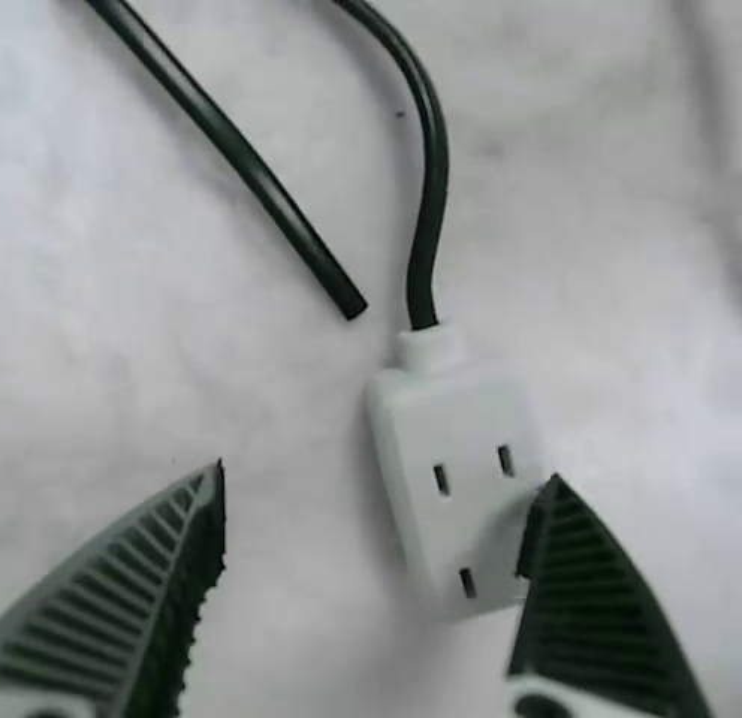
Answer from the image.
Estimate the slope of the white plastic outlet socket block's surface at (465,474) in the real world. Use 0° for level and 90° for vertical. 8 deg.
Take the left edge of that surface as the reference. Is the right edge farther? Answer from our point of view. Yes.
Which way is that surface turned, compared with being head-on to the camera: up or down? Down.
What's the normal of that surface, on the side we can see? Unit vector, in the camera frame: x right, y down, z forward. [0.15, 0.24, -0.96]
